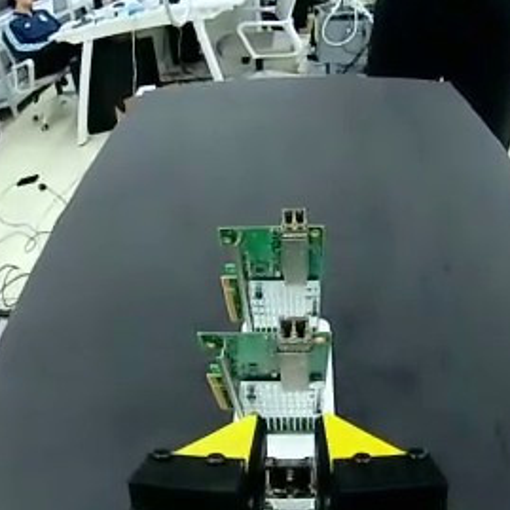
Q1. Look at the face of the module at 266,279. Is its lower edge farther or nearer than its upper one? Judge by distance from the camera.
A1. farther

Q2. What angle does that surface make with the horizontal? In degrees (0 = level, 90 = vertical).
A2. 85°

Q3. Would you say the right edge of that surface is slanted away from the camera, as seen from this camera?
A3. no

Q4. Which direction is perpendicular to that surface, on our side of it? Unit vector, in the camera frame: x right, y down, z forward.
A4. (-0.13, 0.65, -0.75)

